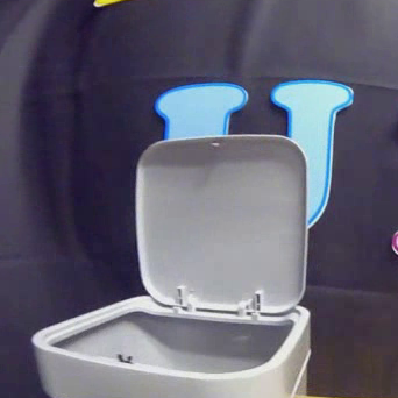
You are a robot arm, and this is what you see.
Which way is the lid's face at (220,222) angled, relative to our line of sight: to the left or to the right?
to the left
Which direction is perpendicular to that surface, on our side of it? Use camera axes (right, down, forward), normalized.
[-0.38, 0.06, -0.92]
